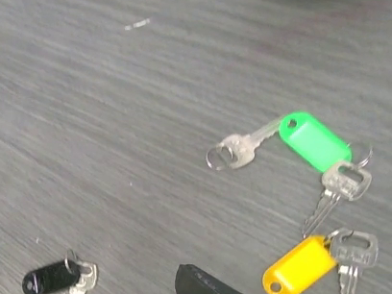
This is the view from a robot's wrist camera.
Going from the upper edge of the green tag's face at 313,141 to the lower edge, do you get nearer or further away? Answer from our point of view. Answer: Nearer
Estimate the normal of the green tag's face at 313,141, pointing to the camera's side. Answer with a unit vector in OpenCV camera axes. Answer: (-0.14, -0.31, -0.94)
